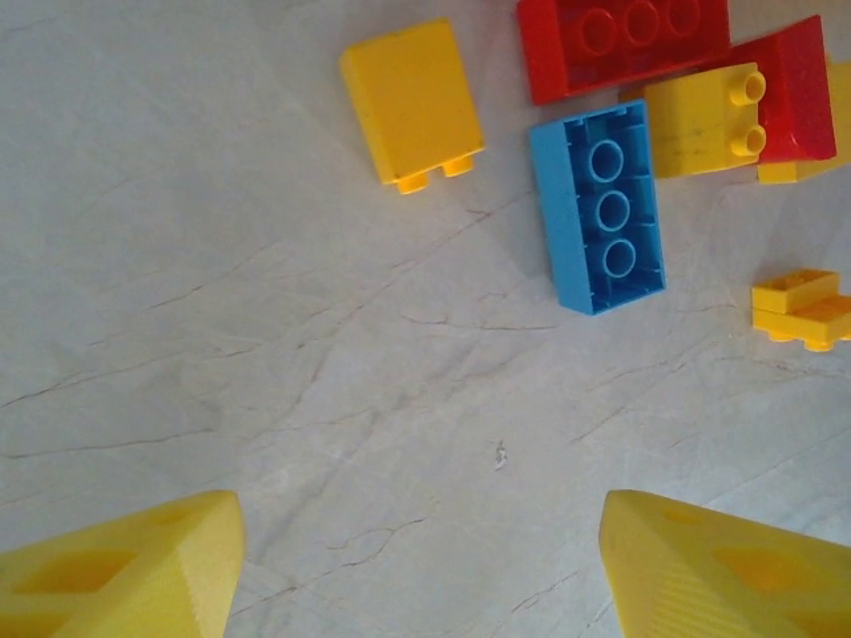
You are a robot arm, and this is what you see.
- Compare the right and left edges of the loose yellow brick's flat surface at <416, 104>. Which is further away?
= Right.
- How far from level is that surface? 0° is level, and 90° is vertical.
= 1 degree.
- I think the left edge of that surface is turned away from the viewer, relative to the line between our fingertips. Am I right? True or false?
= False.
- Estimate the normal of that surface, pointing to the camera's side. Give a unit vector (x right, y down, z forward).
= [0.31, 0.20, -0.93]
